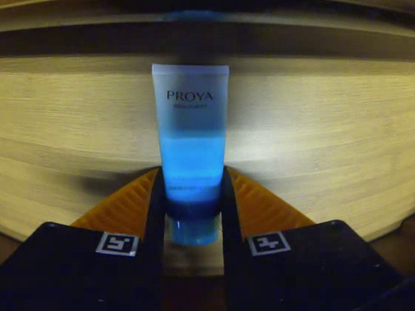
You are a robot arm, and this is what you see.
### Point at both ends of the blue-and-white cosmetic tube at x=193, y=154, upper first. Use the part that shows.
x=189, y=63 and x=197, y=244

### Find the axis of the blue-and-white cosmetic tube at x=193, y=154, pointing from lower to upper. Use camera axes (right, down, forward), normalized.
(-0.02, -0.90, -0.43)

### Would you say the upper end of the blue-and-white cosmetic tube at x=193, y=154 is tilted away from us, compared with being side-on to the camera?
no

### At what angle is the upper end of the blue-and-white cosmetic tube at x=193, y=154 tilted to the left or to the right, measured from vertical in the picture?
3° left

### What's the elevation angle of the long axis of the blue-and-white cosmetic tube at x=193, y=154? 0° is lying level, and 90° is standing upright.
11°

